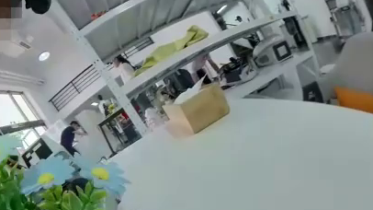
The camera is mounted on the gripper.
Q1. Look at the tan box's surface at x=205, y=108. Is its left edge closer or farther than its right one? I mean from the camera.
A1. closer

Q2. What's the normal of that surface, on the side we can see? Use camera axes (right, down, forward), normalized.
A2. (0.32, -0.02, -0.95)

